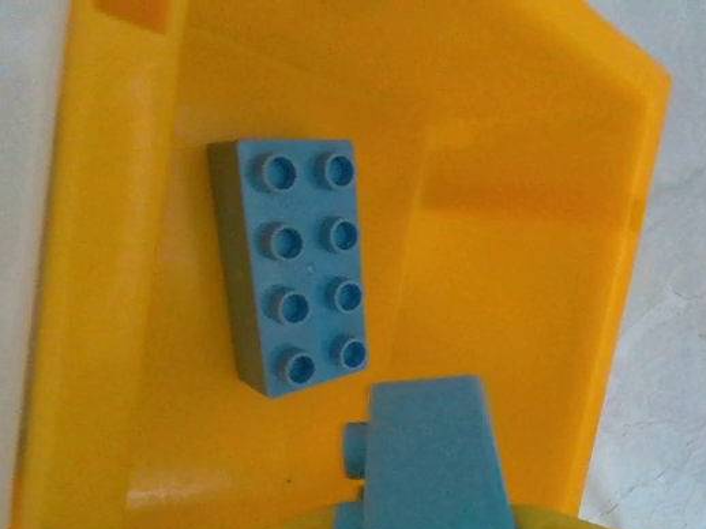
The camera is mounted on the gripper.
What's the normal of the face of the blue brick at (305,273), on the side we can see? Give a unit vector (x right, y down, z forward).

x=0.46, y=0.12, z=-0.88

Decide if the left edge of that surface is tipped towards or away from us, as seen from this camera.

towards

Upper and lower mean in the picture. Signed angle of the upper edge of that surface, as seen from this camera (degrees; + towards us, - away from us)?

8

